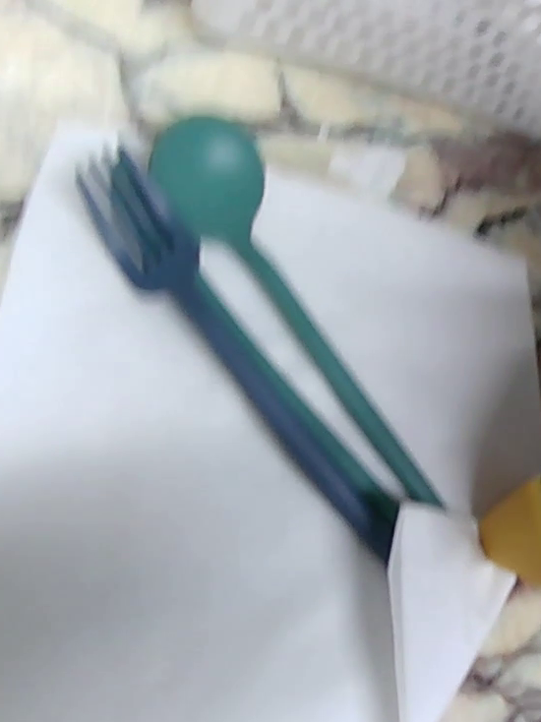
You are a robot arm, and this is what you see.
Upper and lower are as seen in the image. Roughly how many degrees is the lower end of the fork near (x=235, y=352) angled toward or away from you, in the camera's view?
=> 3 degrees toward me.
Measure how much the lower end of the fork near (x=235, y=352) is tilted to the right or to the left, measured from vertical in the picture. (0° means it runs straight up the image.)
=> 39 degrees to the right.
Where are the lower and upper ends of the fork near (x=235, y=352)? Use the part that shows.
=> (x=402, y=546) and (x=92, y=157)
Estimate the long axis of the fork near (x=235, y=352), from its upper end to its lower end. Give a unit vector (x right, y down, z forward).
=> (0.65, 0.76, 0.00)
